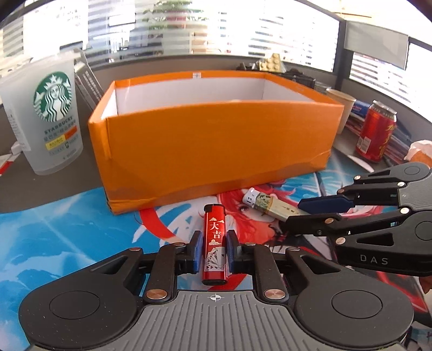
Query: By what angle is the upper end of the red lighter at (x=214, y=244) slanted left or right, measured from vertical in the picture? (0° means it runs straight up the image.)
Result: right by 2°
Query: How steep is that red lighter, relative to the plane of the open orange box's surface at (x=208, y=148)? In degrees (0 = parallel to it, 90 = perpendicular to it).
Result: 67°
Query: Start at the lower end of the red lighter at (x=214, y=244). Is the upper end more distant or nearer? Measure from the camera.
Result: more distant
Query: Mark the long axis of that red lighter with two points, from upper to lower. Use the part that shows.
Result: (x=216, y=203) and (x=212, y=285)
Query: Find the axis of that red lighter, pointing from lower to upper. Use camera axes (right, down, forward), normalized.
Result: x=0.03, y=-0.72, z=0.70
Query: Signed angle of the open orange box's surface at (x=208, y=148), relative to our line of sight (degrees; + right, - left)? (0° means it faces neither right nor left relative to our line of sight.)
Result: 19
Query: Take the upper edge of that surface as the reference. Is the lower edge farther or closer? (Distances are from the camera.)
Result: farther
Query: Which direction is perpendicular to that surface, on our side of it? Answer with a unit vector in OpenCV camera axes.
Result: x=0.33, y=0.55, z=-0.77
